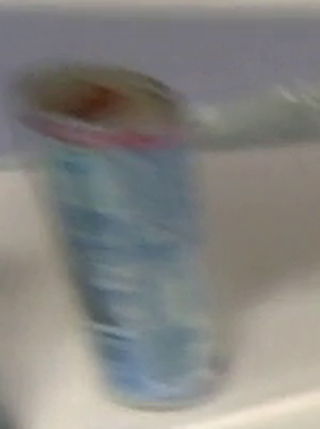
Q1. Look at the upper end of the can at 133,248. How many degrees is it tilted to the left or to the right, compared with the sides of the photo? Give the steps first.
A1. Ends: upper 90,67; lower 169,407
Result: 13° to the left.

